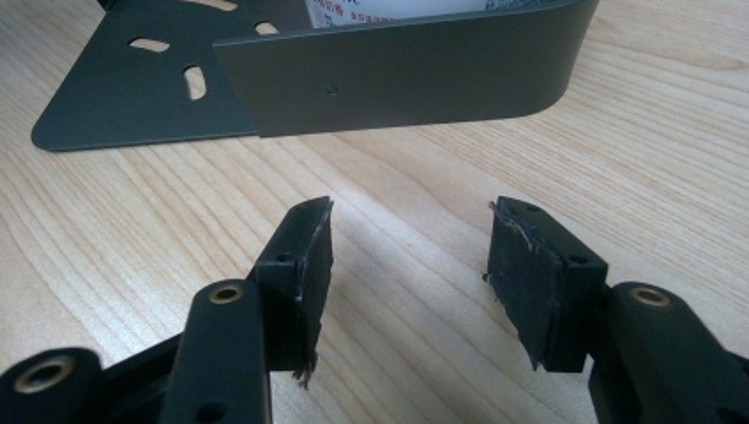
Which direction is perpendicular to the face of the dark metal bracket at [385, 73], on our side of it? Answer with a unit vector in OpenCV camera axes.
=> [0.02, 0.86, -0.51]
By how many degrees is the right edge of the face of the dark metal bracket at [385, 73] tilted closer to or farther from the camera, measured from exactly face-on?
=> 3 deg farther from the camera
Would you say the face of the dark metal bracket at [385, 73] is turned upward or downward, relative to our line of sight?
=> Downward
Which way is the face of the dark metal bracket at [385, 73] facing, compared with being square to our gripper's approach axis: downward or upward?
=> Downward
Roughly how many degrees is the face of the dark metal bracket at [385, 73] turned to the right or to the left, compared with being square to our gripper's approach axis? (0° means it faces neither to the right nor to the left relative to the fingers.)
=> 2 deg to the right
